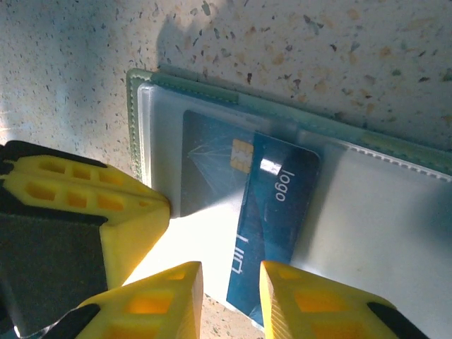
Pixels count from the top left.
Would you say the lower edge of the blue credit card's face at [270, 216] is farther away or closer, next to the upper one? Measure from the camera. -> Farther away
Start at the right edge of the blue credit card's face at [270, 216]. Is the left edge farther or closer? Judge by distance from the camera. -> Farther
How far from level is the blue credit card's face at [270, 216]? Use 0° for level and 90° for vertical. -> 1°
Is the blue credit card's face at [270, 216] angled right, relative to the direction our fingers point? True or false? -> False
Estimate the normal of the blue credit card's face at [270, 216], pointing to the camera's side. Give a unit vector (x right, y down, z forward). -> [-0.60, 0.29, -0.75]
